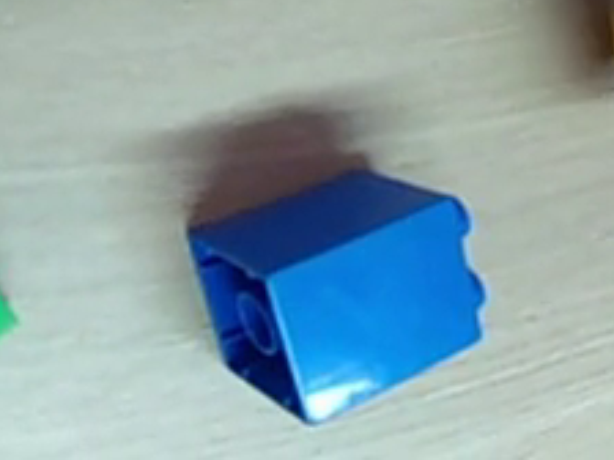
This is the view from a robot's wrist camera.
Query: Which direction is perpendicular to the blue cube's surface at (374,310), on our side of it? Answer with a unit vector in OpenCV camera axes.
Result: (0.50, 0.22, -0.84)
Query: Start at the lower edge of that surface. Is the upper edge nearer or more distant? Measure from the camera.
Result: nearer
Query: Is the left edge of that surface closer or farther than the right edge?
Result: closer
